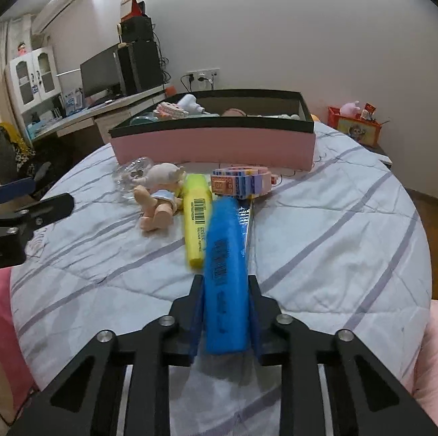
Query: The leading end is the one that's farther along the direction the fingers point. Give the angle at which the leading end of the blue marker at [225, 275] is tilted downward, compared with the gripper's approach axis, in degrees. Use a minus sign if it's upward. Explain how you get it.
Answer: Ends: upper [222, 197]; lower [228, 353]
Axis, lower to upper (right, down, forward): (-0.01, -0.74, 0.67)
Fingers: (0.02, -0.20, 0.98)
Result: -37
